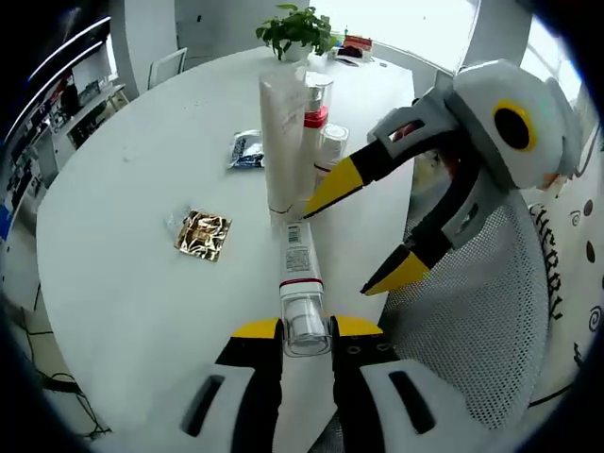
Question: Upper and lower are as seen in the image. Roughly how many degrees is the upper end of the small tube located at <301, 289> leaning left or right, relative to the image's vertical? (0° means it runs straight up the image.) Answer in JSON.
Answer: {"direction": "left", "degrees": 5}

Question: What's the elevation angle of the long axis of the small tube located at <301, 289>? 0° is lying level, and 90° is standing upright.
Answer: 24 deg.

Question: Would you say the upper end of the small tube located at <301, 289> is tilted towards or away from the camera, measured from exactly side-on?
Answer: Away.

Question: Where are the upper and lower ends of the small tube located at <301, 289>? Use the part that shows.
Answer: <296, 221> and <308, 355>

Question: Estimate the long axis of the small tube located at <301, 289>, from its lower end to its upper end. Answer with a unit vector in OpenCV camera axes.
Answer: [-0.07, -0.59, 0.81]

